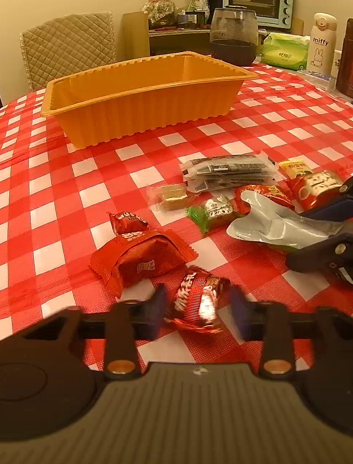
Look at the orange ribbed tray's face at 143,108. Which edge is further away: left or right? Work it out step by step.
Normal (right, down, forward): (0.39, 0.85, -0.37)
Result: the right edge
